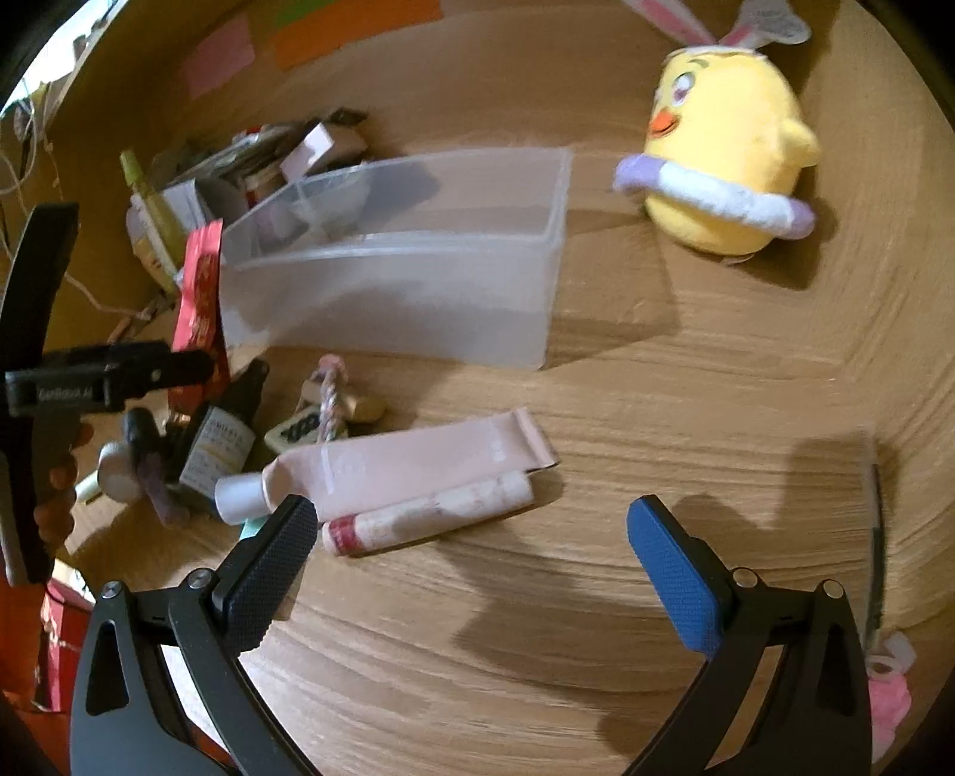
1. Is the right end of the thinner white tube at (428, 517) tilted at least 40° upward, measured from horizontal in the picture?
no
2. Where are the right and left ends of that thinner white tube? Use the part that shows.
(532, 485) and (322, 543)
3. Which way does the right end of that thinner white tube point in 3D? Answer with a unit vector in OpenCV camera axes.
(0.95, -0.29, 0.10)
